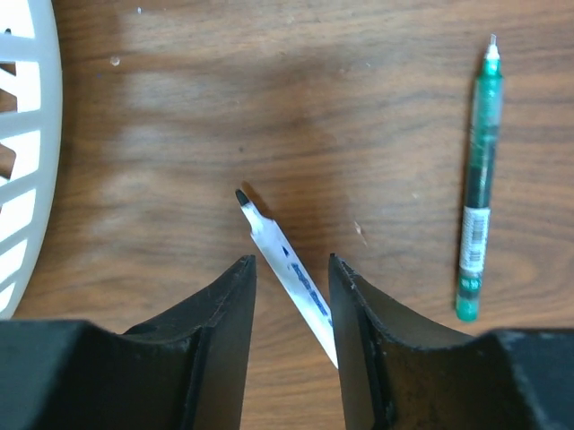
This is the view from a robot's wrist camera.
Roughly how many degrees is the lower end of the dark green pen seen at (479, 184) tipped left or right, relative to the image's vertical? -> Left by 6°
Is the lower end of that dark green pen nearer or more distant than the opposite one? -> More distant
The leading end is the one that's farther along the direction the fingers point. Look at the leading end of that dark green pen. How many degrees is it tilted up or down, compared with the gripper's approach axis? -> Up by 62°
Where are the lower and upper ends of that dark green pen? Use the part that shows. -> (465, 321) and (493, 35)
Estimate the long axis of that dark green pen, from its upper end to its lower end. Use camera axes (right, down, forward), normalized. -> x=0.11, y=0.93, z=0.36
